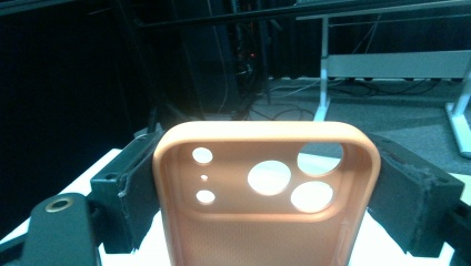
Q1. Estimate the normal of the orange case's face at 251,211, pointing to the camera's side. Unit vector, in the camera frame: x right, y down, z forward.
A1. [-0.02, 0.36, -0.93]

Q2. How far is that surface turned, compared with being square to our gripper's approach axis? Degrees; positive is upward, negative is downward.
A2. -3

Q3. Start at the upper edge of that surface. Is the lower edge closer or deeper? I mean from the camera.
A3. deeper

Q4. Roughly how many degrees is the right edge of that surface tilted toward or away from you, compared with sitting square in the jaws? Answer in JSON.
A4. {"direction": "toward", "degrees": 1}

